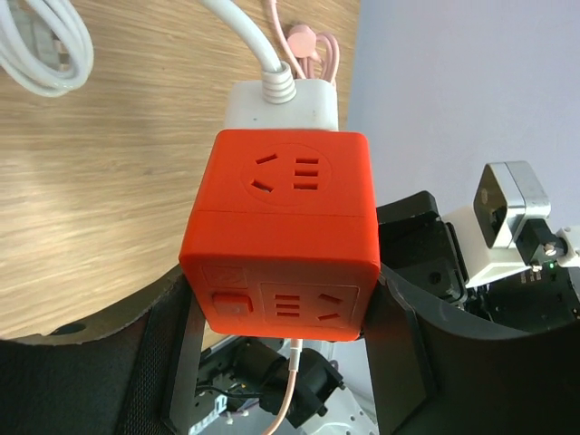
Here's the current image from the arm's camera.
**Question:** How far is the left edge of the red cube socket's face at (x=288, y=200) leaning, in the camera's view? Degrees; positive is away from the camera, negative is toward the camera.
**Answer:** 1

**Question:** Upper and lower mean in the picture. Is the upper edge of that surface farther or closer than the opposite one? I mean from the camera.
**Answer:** Farther

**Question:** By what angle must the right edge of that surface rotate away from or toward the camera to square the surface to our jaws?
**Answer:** Turn it 1° away from the camera

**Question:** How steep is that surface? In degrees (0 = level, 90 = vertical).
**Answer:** 73°

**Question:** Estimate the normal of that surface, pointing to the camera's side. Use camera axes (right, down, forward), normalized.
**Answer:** (-0.01, -0.61, -0.79)

